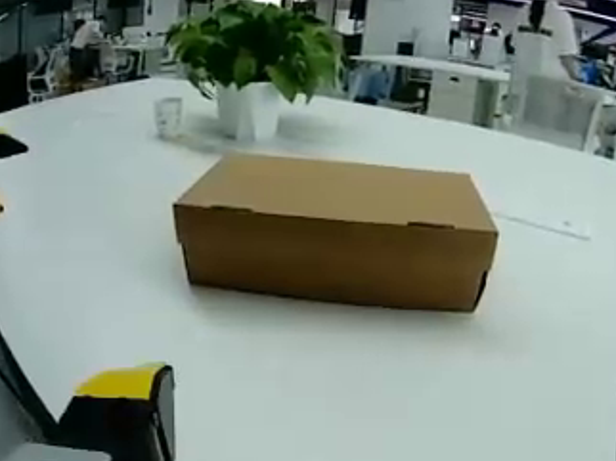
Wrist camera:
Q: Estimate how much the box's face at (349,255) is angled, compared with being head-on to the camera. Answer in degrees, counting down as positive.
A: 33
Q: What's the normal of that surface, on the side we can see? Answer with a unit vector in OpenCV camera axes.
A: [-0.18, 0.49, -0.85]
